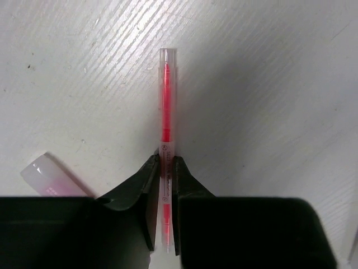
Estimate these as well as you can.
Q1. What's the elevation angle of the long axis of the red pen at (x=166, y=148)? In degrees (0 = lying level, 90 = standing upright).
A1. 1 degree

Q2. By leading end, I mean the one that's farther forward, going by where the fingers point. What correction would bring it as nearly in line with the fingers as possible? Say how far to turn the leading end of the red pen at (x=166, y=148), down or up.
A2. turn it 62 degrees down

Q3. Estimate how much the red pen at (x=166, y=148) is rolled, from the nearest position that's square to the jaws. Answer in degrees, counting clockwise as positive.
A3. 2

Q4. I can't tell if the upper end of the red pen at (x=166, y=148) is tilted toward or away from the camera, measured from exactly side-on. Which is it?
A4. toward the camera

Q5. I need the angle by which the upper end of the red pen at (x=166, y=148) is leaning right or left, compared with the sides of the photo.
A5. 0 degrees

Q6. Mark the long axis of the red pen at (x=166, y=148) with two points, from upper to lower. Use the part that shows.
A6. (x=167, y=48) and (x=166, y=252)

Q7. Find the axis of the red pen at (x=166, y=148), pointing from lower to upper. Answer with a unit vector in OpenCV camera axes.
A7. x=0.03, y=-0.92, z=-0.38

